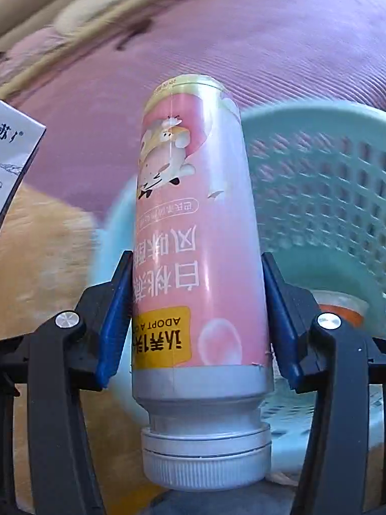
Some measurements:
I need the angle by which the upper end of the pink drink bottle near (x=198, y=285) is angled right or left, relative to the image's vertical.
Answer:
3 deg left
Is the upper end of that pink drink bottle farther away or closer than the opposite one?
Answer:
farther away
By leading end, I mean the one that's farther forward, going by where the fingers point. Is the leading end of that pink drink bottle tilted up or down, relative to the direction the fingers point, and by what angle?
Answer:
42 deg up
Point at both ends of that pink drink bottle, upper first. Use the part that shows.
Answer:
(x=189, y=74) and (x=209, y=490)
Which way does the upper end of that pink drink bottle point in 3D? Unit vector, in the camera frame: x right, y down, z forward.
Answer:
(-0.04, -0.94, 0.35)
